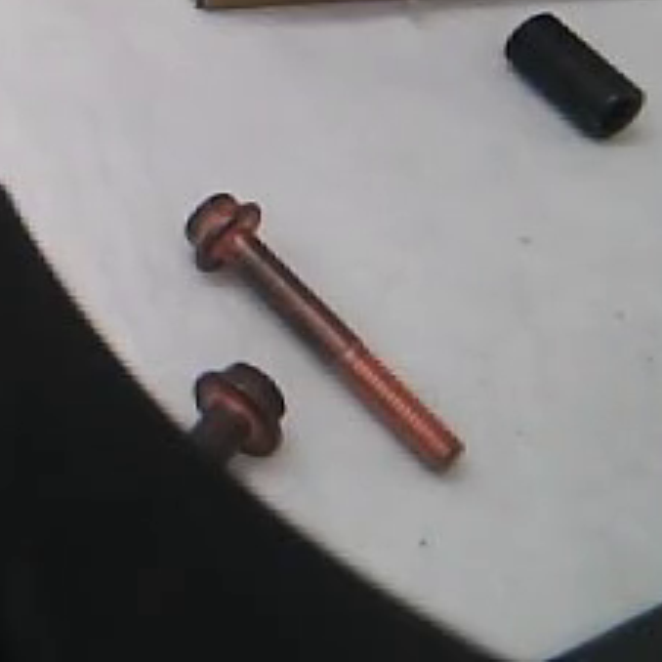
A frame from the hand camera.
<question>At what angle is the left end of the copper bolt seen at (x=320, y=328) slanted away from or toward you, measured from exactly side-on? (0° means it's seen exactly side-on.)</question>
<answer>13° away</answer>
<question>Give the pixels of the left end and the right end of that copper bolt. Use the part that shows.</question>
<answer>(x=199, y=207) and (x=452, y=461)</answer>
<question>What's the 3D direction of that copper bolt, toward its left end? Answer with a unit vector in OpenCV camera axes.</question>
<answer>[-0.69, -0.69, 0.22]</answer>
